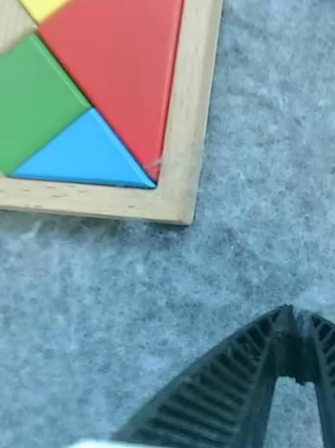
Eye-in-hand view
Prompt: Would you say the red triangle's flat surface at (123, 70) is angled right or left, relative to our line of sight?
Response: left

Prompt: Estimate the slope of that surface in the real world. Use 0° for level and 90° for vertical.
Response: 2 deg

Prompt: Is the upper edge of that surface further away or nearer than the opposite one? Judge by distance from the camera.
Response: further away

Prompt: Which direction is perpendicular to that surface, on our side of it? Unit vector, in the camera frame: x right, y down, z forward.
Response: [-0.37, -0.16, -0.91]

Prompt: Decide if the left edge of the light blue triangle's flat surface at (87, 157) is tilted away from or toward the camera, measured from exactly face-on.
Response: away from the camera

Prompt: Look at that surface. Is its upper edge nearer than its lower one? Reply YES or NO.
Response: NO

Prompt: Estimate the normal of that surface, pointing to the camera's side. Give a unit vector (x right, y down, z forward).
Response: [-0.39, -0.13, -0.91]

